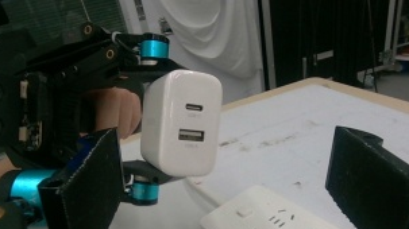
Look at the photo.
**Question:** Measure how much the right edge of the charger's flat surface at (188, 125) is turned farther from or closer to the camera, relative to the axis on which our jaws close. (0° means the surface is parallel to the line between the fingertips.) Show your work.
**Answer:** Normal (right, down, forward): (0.37, -0.01, -0.93)
Line between the fingertips: (1.00, 0.01, 0.01)
Result: farther by 21 deg

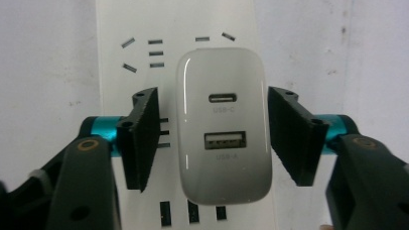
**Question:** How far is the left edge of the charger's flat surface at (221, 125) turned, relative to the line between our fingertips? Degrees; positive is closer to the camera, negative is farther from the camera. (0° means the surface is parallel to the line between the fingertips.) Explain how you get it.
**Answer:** Normal (right, down, forward): (0.04, -0.06, -1.00)
Line between the fingertips: (1.00, 0.01, 0.05)
Result: -1

